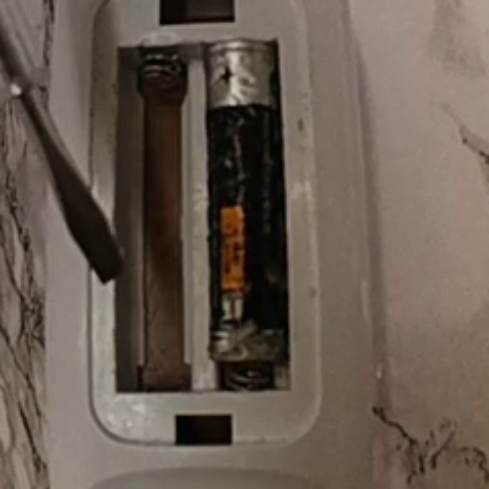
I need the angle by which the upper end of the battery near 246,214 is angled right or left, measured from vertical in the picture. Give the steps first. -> Ends: upper 242,39; lower 249,389
Result: 1° left
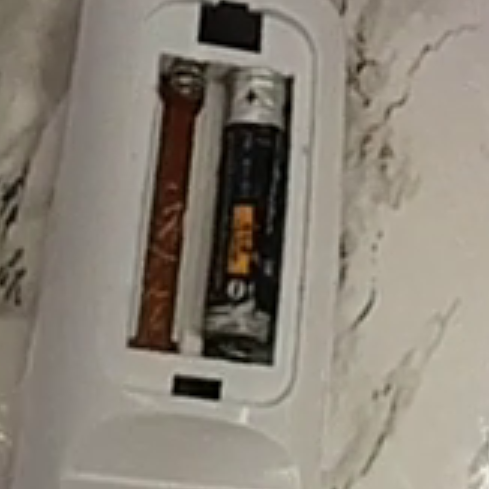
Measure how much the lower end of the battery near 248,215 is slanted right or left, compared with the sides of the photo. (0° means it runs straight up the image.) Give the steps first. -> Ends: lower 233,361; upper 260,69
Result: 5° left
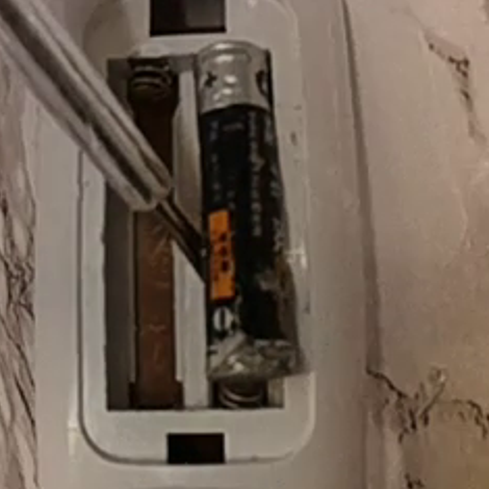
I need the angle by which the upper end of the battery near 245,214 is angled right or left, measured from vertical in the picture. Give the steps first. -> Ends: upper 231,40; lower 258,388
Result: 4° left
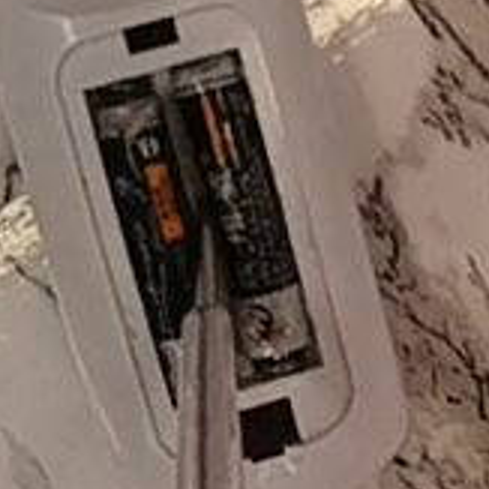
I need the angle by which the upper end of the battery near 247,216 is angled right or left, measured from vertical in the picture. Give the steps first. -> Ends: upper 207,58; lower 285,375
Result: 14° left
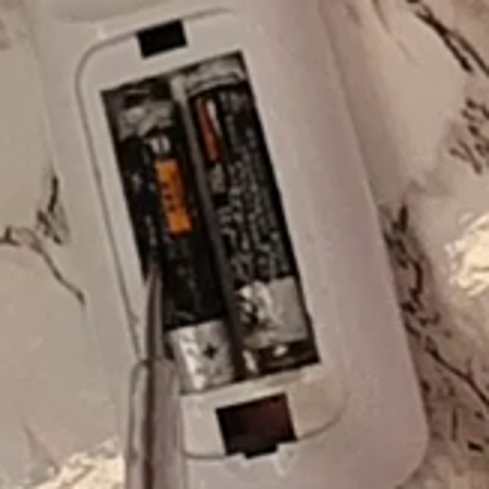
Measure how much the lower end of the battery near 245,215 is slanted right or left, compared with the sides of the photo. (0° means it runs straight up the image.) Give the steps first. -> Ends: lower 286,369; upper 202,61
Result: 15° right
